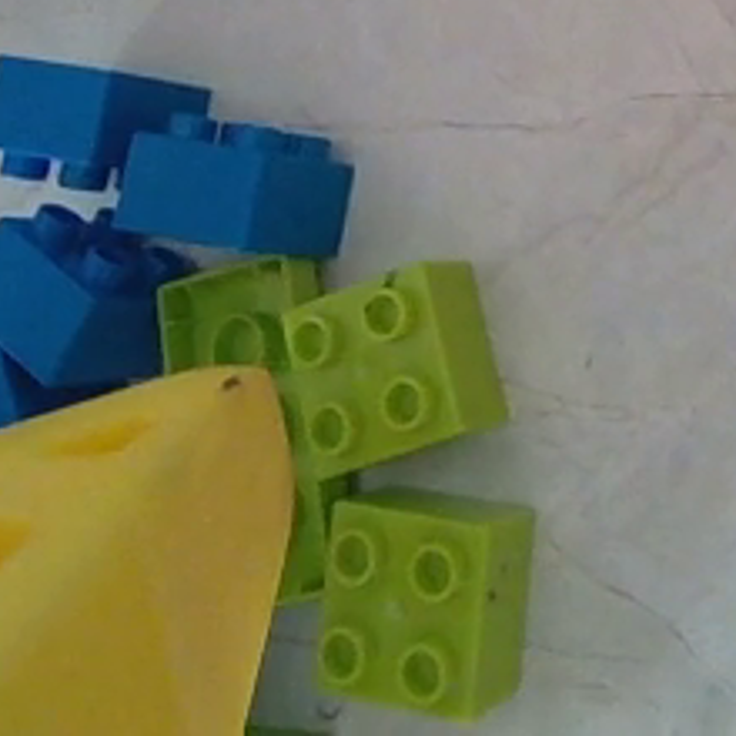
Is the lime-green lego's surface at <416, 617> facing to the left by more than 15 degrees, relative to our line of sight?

Yes

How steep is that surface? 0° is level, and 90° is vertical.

2 degrees

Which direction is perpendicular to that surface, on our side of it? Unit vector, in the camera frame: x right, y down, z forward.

(-0.51, 0.06, -0.86)

